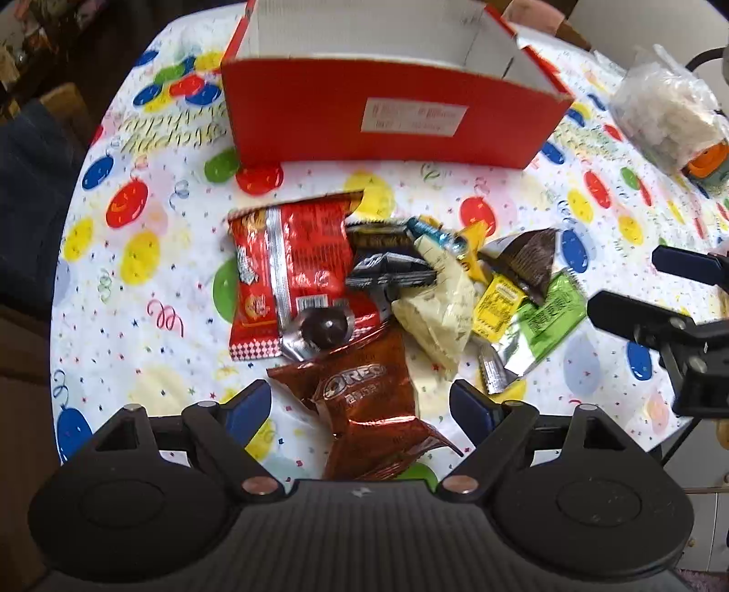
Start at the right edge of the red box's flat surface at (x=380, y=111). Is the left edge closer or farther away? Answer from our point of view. Closer.
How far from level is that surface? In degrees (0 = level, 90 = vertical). 87°.
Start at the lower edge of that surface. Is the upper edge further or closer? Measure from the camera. Closer.
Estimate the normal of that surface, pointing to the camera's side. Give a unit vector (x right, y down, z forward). (0.11, 0.95, -0.29)
